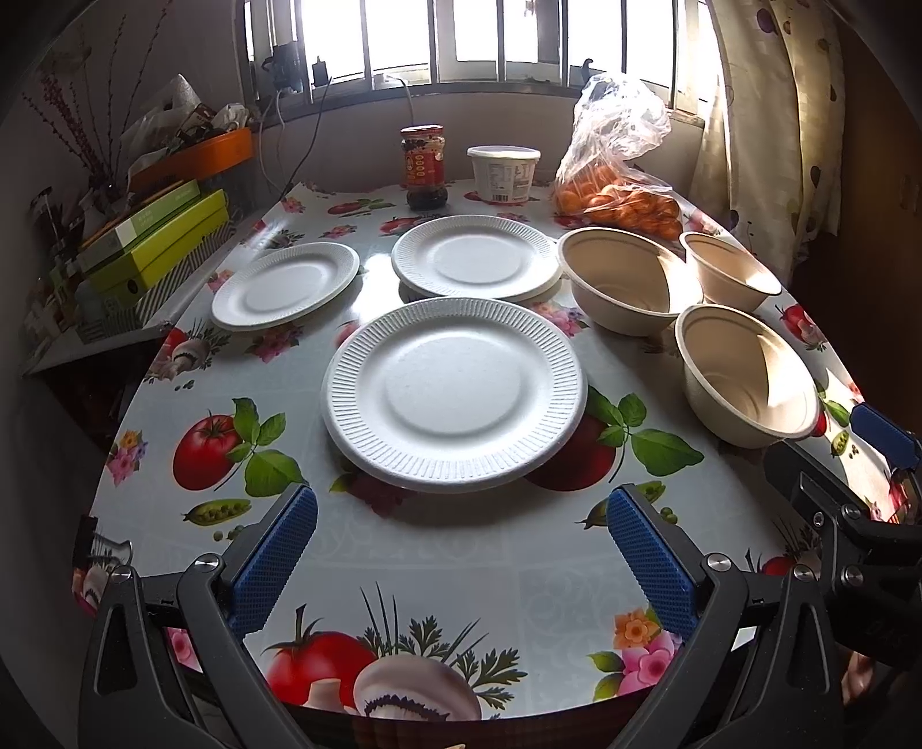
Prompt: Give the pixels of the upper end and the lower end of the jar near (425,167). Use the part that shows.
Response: (423,125) and (427,210)

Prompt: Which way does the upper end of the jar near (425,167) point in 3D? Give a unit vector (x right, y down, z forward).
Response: (0.00, -0.72, -0.70)

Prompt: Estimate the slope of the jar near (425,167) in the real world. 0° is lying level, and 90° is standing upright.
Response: 87°

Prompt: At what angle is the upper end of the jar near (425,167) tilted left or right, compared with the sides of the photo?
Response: 2° left

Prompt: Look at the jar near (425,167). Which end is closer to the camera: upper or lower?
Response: the upper end

